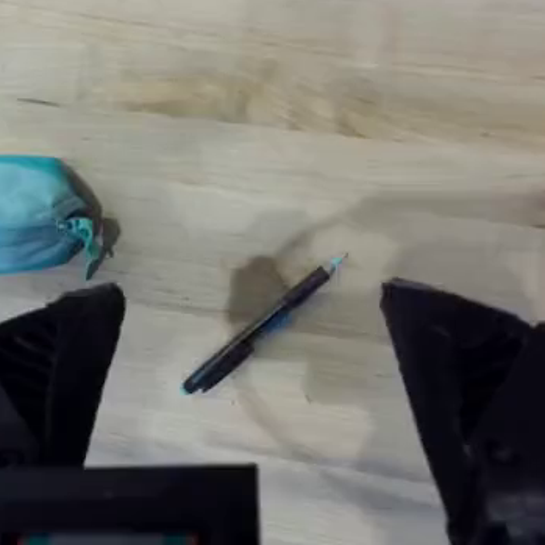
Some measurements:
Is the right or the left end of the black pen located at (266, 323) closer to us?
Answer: Right
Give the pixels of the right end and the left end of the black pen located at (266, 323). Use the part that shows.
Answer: (344, 253) and (187, 393)
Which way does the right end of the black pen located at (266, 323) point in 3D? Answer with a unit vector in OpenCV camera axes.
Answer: (0.74, -0.67, -0.10)
